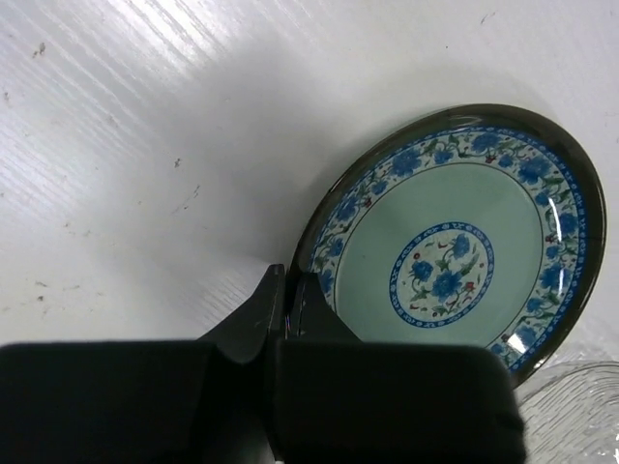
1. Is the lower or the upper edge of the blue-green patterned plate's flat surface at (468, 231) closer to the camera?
Upper.
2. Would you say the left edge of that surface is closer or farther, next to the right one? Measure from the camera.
Closer.
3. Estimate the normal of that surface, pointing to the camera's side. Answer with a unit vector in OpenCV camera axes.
[0.20, 0.34, -0.92]
